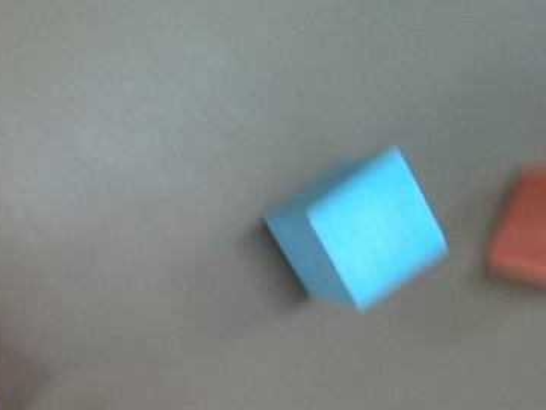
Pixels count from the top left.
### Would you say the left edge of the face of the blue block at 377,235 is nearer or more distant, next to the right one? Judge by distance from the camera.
Nearer

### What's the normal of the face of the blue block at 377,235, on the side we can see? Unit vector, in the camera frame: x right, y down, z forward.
[0.35, -0.02, -0.94]

